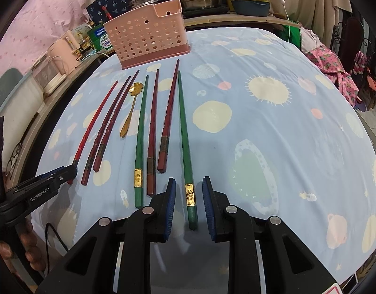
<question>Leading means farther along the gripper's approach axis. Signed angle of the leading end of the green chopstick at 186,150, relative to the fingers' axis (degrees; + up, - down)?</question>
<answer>41</answer>
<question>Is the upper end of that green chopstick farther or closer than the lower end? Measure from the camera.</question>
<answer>Farther</answer>
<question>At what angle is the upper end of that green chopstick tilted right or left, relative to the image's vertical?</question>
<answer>Left by 5 degrees</answer>
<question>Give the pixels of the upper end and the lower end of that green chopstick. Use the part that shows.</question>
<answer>178,70 and 193,230</answer>
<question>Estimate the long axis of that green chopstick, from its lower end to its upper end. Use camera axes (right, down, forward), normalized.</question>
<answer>x=-0.09, y=-0.83, z=0.55</answer>
